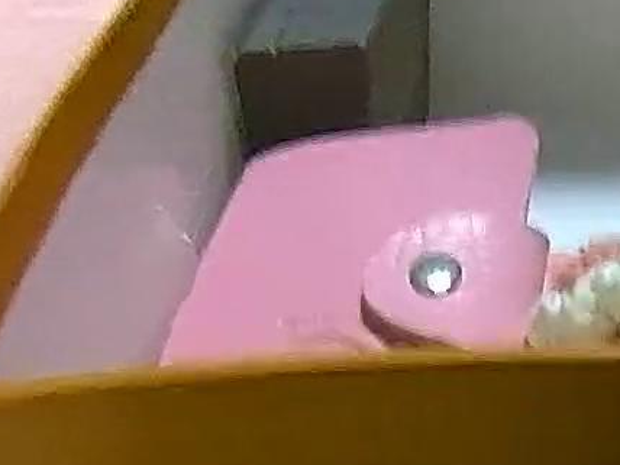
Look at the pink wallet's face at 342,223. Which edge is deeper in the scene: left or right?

left

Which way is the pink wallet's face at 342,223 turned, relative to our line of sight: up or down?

up

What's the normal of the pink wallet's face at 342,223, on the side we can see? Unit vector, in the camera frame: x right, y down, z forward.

x=-0.35, y=-0.72, z=-0.60

